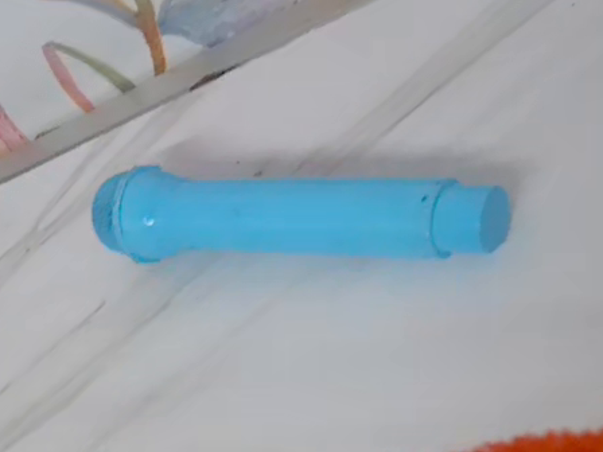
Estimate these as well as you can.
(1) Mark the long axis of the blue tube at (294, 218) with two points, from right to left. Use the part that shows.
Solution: (510, 221) and (93, 215)
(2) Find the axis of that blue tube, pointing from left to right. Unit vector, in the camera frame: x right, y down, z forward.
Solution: x=0.82, y=0.04, z=-0.57
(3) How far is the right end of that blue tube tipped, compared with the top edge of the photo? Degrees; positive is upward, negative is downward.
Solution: -1
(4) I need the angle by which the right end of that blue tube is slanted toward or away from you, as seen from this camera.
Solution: 37° toward
